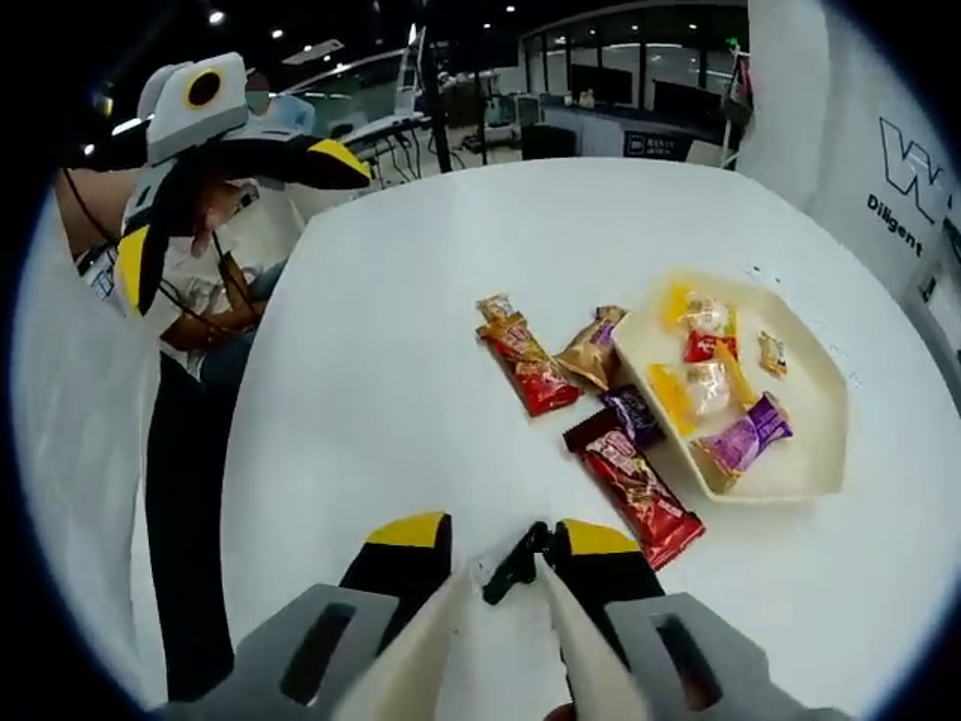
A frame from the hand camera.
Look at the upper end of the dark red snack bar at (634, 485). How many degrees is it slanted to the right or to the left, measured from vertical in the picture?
Left by 36 degrees

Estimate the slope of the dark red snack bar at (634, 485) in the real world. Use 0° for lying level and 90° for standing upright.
2 degrees

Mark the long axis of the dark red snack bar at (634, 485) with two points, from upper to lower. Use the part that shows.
(583, 419) and (681, 551)

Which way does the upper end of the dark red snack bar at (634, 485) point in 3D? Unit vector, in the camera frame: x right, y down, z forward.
(-0.44, -0.66, 0.60)

